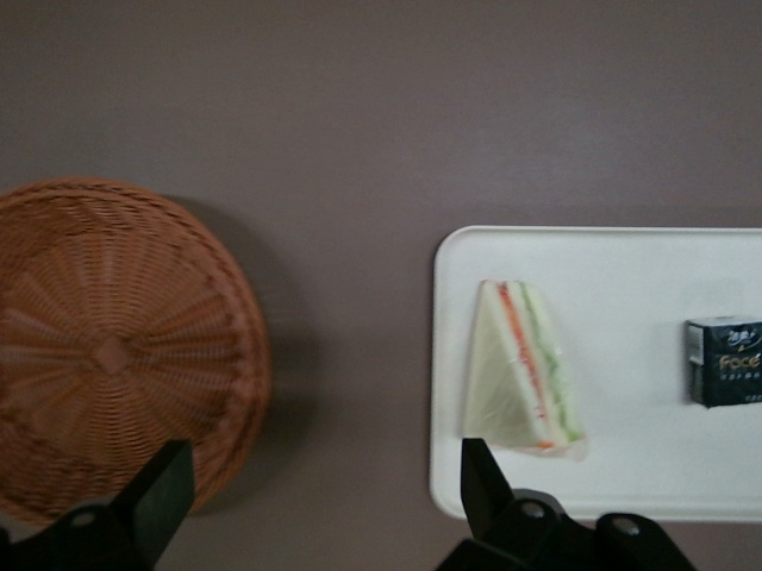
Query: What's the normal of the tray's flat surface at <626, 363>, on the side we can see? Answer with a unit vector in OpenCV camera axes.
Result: [-0.02, 0.09, -1.00]
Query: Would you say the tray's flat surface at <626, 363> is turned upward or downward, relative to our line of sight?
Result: Downward.
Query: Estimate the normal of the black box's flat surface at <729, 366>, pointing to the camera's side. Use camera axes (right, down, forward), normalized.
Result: [-0.04, 0.07, -1.00]
